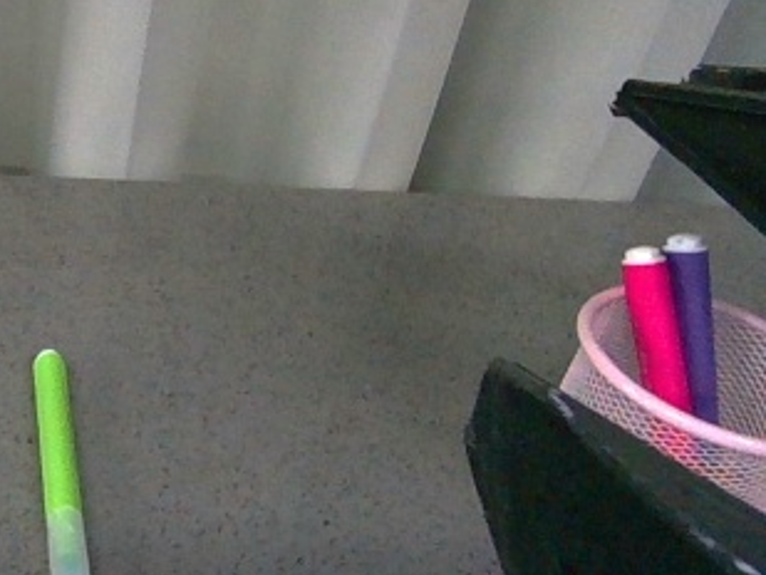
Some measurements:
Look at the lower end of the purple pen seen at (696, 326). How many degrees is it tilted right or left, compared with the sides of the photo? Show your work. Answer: Ends: lower (707, 422); upper (685, 234)
Result: 7° right
